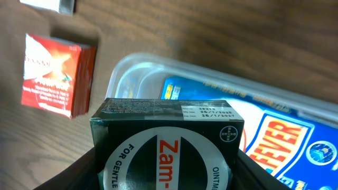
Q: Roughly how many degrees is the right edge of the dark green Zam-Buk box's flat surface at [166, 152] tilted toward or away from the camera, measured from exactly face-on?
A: away from the camera by 2°
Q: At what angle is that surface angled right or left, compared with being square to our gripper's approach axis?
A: right by 2°
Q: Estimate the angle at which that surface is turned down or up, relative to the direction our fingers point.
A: up by 10°
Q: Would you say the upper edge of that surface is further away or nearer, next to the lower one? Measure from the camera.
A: nearer
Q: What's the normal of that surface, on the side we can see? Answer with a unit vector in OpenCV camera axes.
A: x=0.04, y=0.26, z=-0.96
